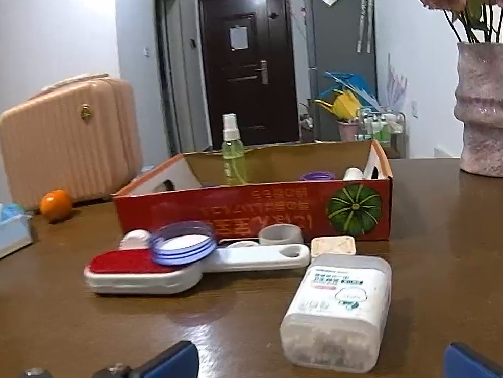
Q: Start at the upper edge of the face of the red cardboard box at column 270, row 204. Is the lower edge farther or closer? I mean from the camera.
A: farther
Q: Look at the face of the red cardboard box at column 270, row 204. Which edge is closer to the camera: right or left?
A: the right edge
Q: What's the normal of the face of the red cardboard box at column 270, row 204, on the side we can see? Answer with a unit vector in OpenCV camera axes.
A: (-0.22, 0.33, -0.92)
